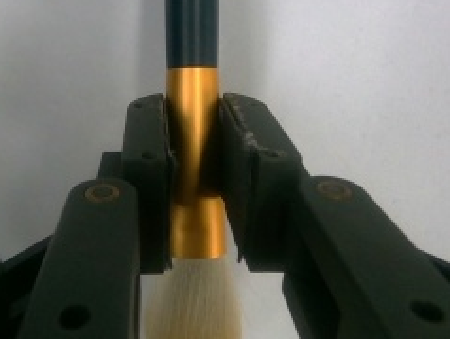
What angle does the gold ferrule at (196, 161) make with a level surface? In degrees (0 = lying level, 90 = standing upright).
2°.
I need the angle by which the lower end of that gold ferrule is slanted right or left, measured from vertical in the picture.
3° right.
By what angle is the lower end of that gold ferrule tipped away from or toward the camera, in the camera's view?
11° away.
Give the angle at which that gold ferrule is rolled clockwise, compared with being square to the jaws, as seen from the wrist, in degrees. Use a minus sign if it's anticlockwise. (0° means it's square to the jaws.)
-4
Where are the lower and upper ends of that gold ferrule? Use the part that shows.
(201, 258) and (191, 67)
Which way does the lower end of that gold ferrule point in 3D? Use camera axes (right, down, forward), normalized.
x=0.04, y=0.98, z=0.20
